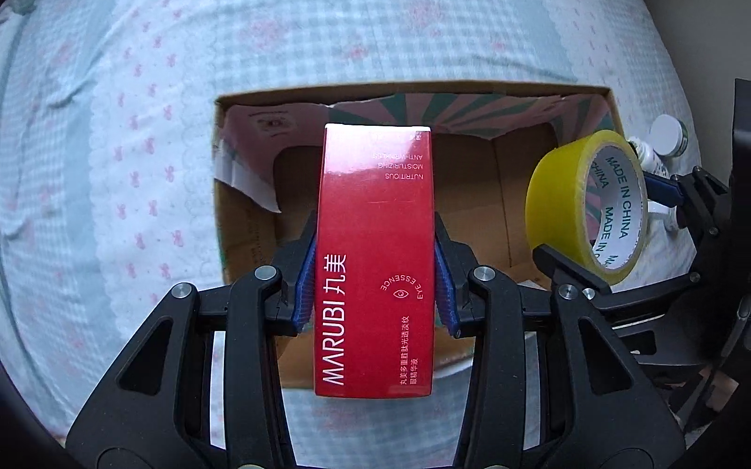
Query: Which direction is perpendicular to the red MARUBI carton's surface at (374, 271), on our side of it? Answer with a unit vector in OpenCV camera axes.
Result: (0.06, -0.10, -0.99)
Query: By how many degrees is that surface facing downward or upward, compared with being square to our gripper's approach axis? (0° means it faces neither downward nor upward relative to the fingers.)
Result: 38 degrees upward.
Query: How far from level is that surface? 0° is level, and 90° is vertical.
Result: 13 degrees.
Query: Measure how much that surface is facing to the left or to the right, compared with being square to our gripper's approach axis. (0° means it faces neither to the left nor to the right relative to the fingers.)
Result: 4 degrees to the right.
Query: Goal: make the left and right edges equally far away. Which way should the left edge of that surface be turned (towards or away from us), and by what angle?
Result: Turn it 3 degrees away from us.
